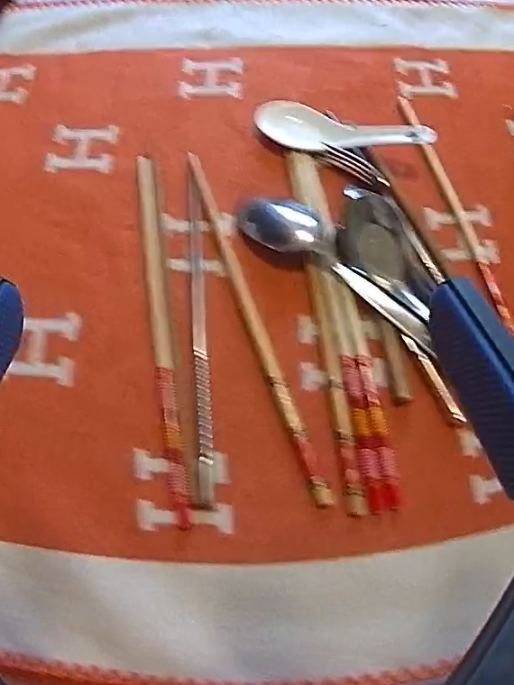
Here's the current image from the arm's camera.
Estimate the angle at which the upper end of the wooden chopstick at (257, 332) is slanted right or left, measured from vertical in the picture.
Left by 21 degrees.
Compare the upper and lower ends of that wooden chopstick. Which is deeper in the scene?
Upper.
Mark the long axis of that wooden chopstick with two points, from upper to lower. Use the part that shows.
(190, 153) and (326, 507)
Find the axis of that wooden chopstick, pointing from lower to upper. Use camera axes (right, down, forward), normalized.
(-0.34, -0.90, 0.29)
